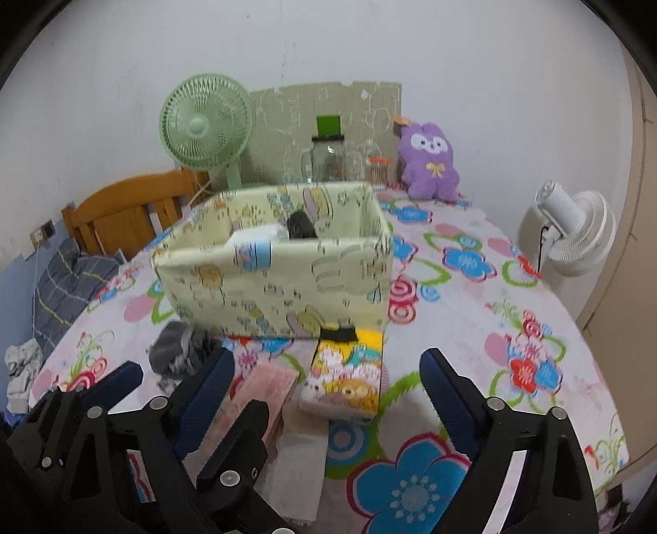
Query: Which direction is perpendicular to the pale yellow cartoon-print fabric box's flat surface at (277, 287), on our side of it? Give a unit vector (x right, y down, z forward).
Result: (-0.02, 0.56, -0.83)
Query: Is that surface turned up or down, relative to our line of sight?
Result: Down.
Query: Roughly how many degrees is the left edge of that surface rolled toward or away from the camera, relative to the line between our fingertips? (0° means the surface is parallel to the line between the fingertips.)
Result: 1 deg away.
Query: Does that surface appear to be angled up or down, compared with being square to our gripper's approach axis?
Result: Down.
